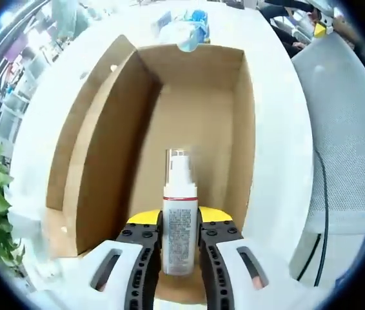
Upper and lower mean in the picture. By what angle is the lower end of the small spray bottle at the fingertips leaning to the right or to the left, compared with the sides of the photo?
Right by 1 deg
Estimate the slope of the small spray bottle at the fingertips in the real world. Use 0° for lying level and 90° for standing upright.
3 deg
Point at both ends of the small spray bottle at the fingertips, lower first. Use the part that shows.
(x=180, y=275) and (x=178, y=149)
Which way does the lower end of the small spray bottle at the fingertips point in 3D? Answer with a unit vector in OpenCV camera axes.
[0.03, 0.96, -0.27]
